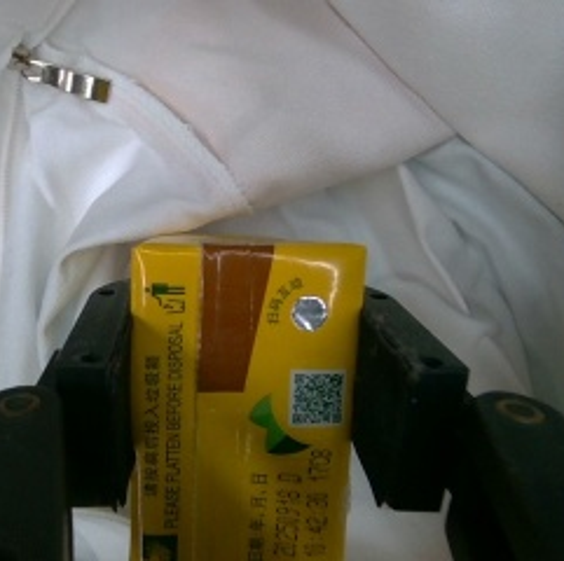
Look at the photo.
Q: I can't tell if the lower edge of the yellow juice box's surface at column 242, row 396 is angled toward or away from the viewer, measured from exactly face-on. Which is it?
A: away
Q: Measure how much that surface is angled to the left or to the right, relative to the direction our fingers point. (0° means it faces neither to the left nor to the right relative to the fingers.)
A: 0°
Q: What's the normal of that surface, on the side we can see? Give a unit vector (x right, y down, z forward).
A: [0.19, 0.16, -0.97]
